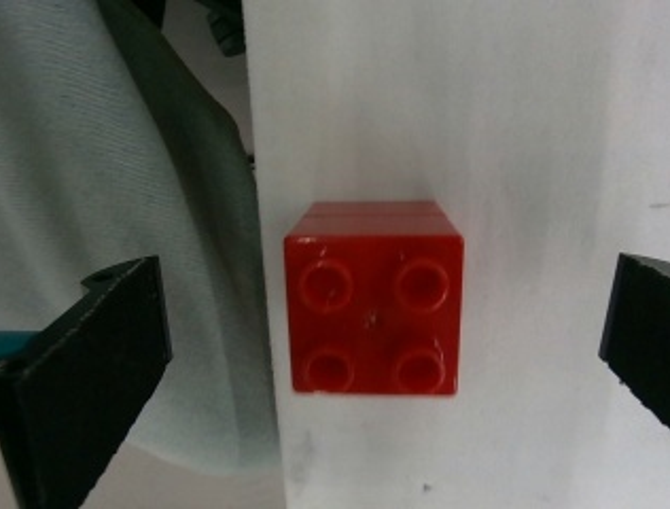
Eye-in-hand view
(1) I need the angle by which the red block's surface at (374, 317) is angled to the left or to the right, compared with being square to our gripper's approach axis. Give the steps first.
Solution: Normal (right, down, forward): x=-0.11, y=0.26, z=-0.96
Fingers: x=-0.01, y=-0.30, z=0.96
Result: Left by 7°.
